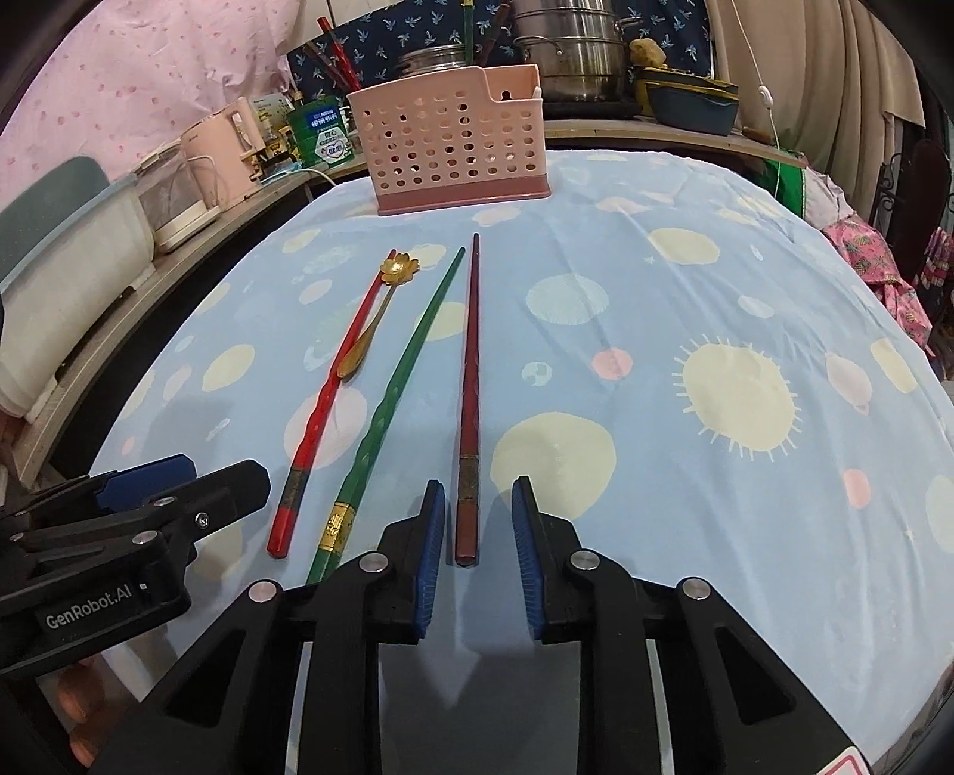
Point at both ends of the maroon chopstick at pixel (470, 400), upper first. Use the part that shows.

(475, 233) and (466, 566)

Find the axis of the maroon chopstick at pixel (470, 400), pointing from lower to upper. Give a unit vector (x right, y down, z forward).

x=0.01, y=-0.73, z=0.68

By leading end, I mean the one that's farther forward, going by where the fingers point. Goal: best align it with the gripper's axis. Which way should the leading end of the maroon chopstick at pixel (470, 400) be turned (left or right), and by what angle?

0°.

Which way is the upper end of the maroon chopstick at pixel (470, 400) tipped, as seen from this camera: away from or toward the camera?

Away.

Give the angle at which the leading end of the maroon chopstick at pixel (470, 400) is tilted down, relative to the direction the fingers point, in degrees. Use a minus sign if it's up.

-34

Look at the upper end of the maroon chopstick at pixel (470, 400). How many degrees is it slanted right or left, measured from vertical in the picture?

Right by 2°.

